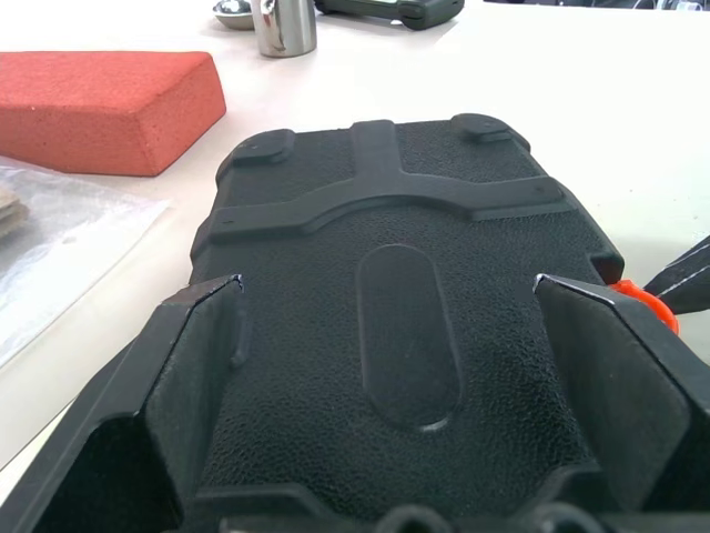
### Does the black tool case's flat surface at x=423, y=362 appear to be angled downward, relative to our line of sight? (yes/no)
no

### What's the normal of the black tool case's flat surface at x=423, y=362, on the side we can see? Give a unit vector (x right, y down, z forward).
(-0.06, -0.74, -0.67)

